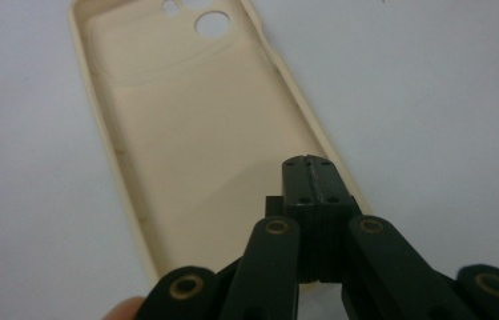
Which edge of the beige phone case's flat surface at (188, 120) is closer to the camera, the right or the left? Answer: the right edge
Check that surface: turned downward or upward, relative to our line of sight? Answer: up
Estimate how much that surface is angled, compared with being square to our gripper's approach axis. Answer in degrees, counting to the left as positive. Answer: 1
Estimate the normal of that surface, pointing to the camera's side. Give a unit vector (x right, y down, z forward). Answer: x=-0.12, y=-0.32, z=-0.94
